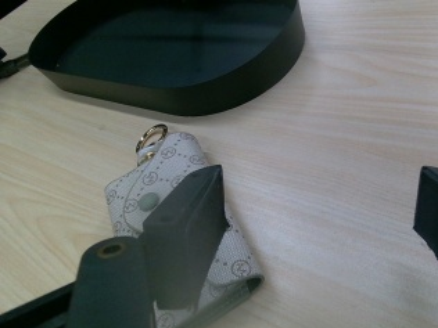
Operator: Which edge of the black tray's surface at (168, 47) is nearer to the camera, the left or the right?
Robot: Right
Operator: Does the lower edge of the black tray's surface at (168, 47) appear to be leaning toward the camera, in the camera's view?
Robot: Yep
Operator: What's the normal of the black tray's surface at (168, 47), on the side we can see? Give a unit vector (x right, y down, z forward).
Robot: [-0.44, -0.53, -0.73]
